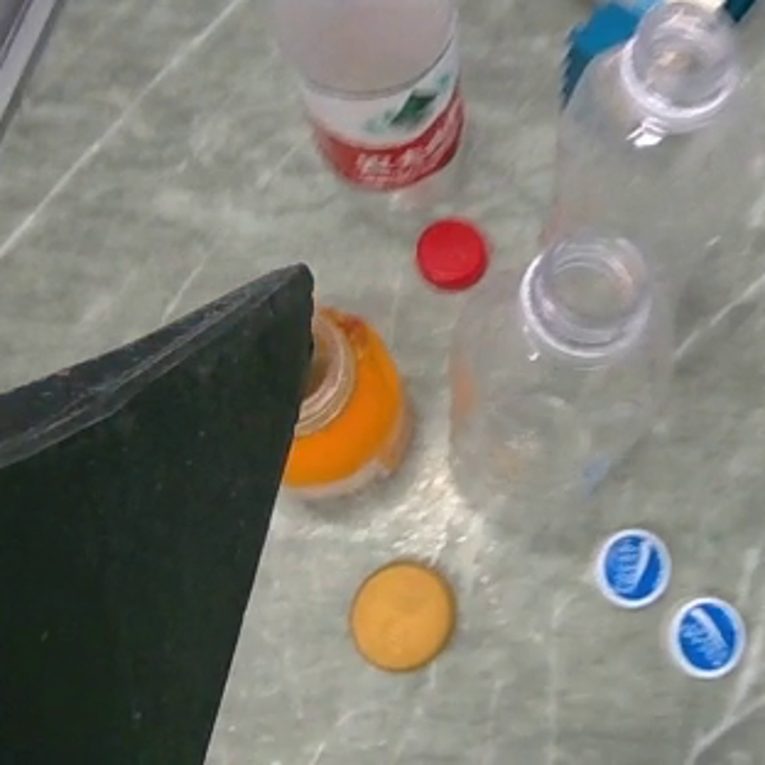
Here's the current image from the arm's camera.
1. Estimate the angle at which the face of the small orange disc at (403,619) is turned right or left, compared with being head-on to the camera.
left by 4 deg
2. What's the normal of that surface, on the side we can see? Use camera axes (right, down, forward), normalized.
(-0.10, -0.19, -0.98)
